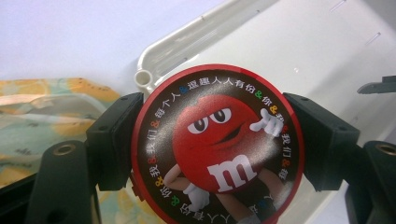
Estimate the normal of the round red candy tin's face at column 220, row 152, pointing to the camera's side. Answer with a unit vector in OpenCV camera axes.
(0.04, -0.13, -0.99)
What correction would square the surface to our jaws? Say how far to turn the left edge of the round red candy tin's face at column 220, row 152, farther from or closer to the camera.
turn it 2° farther from the camera
